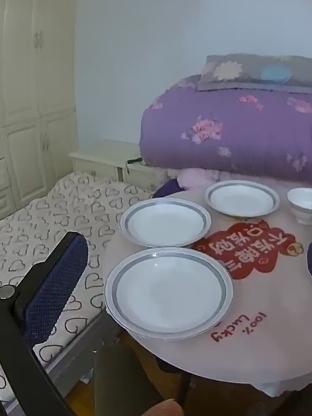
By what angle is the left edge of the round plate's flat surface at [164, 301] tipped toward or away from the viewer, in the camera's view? 7° away
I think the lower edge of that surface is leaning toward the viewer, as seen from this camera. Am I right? Yes
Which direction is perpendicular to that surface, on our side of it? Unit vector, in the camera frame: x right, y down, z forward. (-0.09, -0.84, -0.53)
